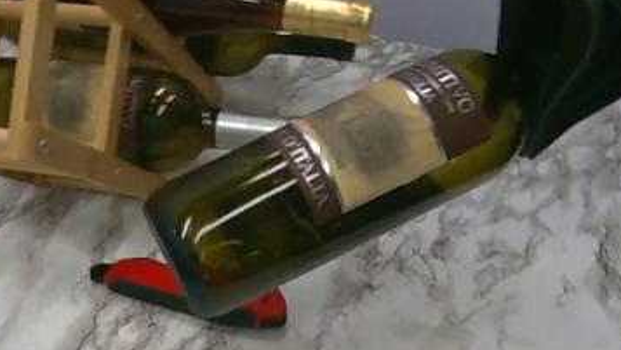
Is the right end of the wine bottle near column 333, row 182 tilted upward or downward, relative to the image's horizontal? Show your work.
Ends: right column 515, row 84; left column 171, row 269
Result: upward
